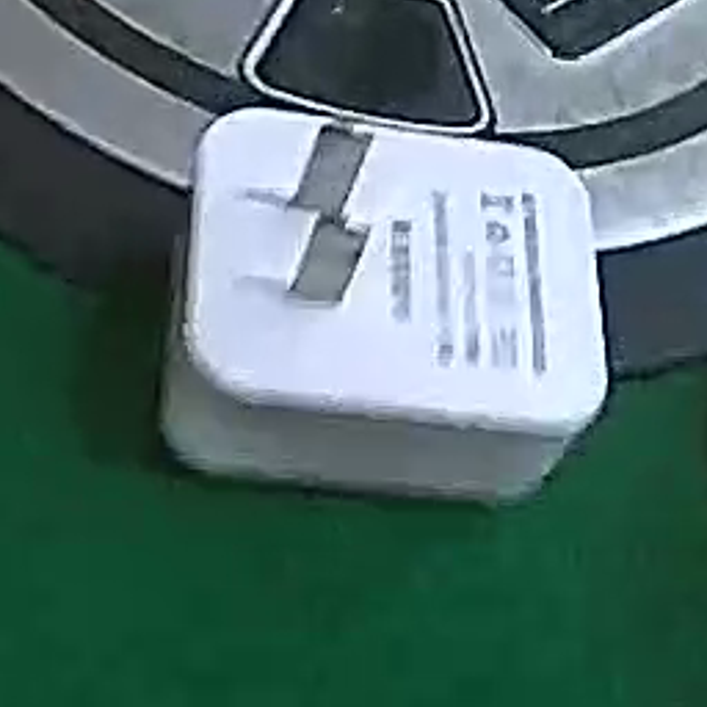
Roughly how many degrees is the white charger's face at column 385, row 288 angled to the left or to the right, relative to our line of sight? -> to the right by 17 degrees
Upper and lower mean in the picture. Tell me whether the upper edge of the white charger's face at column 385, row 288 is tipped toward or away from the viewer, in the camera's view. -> away from the viewer
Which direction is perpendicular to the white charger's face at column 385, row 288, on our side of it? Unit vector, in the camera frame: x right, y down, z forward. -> [0.24, -0.45, -0.86]
